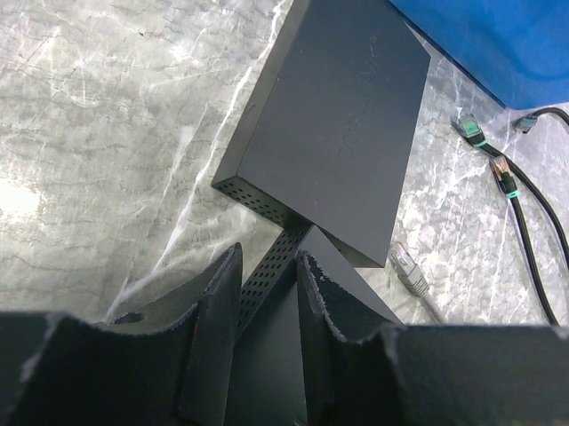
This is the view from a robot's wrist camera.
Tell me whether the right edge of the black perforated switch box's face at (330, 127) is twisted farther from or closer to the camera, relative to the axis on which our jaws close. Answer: farther from the camera
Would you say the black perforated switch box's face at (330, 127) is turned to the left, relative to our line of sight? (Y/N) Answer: N
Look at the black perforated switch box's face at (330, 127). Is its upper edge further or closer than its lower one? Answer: further
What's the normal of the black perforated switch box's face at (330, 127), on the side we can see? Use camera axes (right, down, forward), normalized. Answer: x=0.59, y=-0.13, z=-0.80
